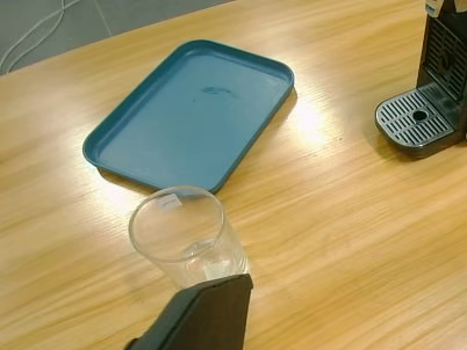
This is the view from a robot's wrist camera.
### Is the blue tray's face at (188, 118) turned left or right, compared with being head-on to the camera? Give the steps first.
Normal (right, down, forward): x=-0.25, y=-0.65, z=-0.72
Result: Left

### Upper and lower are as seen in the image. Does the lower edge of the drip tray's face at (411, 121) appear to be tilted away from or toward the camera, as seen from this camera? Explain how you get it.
Normal (right, down, forward): x=-0.25, y=-0.64, z=-0.72
Result: Toward

